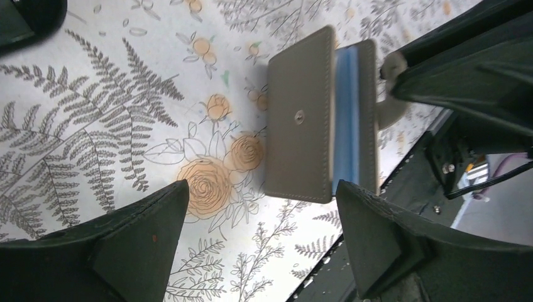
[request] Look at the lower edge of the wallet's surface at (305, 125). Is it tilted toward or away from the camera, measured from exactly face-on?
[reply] Toward the camera.
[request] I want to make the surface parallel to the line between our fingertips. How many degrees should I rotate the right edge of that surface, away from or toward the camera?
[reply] Turn it away from the camera by 56 deg.
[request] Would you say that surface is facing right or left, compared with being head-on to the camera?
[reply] Left.
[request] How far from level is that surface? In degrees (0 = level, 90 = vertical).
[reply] 87 deg.
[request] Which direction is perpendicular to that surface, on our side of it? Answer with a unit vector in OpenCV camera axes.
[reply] (-0.83, -0.07, -0.55)
